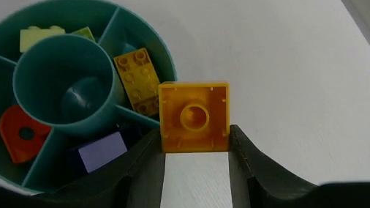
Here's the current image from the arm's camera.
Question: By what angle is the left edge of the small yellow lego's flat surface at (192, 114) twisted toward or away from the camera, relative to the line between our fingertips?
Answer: away by 2°

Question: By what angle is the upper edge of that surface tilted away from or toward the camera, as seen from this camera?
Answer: away by 4°

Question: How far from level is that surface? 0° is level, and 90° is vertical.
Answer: 14°

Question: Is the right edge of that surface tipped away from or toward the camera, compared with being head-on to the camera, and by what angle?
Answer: toward by 6°

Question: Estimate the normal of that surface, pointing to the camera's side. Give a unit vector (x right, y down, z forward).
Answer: (-0.13, -0.11, -0.99)

